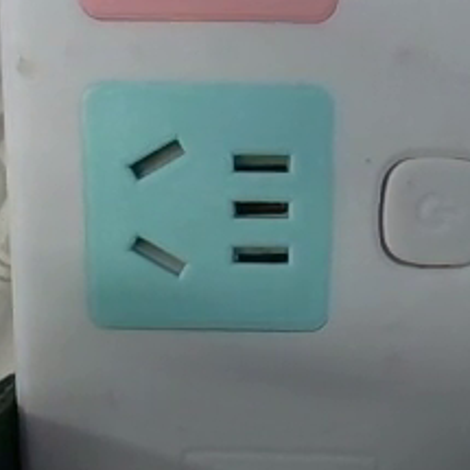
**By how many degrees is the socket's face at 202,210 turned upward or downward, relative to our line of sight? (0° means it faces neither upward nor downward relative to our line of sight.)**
Down by 4 degrees.

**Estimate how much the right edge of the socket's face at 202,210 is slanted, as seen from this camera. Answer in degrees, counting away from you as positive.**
-7

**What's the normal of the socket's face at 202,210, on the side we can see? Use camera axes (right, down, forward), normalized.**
x=-0.09, y=0.09, z=-0.99

